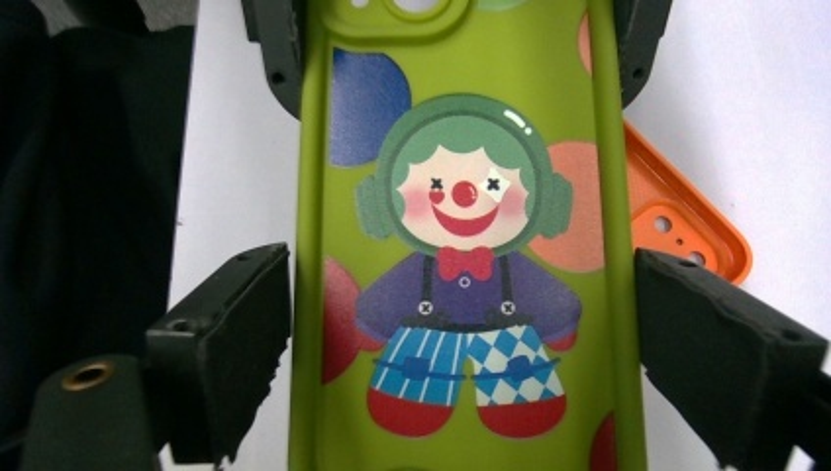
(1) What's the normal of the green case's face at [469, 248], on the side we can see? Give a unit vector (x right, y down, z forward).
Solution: (-0.03, -0.14, -0.99)
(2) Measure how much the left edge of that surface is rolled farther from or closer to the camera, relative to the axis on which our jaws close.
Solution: farther from the camera by 2 degrees
